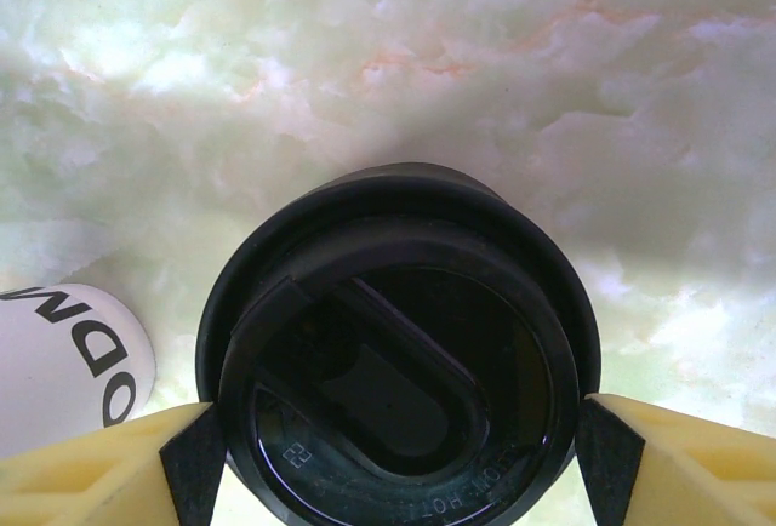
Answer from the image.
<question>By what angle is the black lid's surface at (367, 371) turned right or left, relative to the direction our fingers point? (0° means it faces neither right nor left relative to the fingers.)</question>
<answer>right by 2 deg</answer>
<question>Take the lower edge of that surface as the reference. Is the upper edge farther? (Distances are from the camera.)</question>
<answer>no</answer>
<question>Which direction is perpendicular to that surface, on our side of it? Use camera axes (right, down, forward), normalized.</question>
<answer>[0.02, 0.28, -0.96]</answer>
